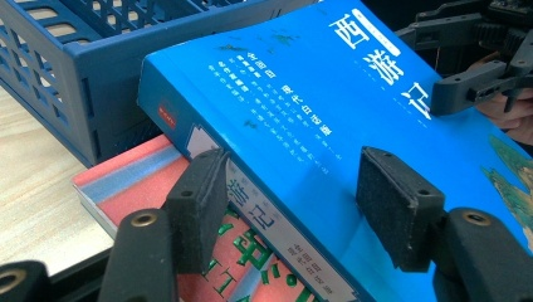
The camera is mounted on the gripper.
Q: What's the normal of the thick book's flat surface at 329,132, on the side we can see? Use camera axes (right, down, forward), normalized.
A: (0.36, -0.50, -0.79)
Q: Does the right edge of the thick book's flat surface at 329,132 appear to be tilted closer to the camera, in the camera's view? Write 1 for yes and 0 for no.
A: 0
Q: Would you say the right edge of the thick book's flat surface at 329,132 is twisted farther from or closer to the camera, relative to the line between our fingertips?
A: farther from the camera
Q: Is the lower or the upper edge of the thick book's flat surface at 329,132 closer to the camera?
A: the lower edge
